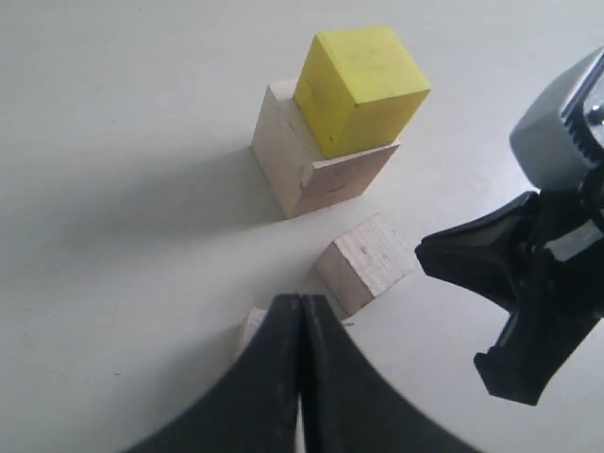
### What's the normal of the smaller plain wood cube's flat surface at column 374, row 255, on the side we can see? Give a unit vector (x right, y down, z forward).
(0.27, -0.43, -0.86)

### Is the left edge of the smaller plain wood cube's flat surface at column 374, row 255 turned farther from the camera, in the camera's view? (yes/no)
No

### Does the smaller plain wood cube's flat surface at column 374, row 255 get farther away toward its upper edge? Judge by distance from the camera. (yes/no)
Yes

